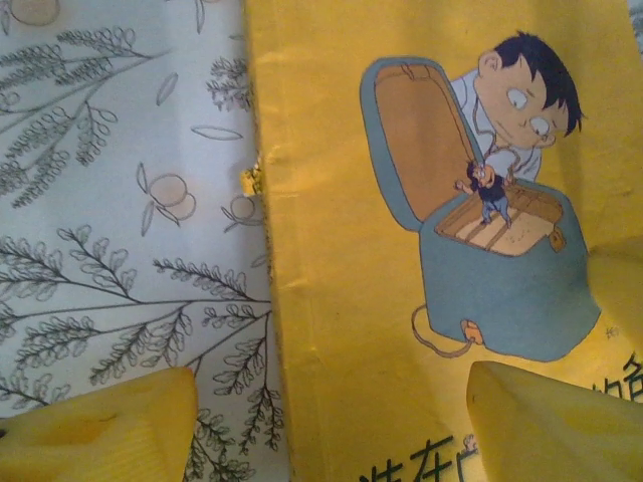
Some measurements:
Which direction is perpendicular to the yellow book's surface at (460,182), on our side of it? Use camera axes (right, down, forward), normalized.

(0.24, -0.15, -0.96)

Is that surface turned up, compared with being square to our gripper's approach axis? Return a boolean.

True

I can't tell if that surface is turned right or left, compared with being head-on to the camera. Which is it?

Right.

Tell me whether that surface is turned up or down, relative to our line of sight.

Up.

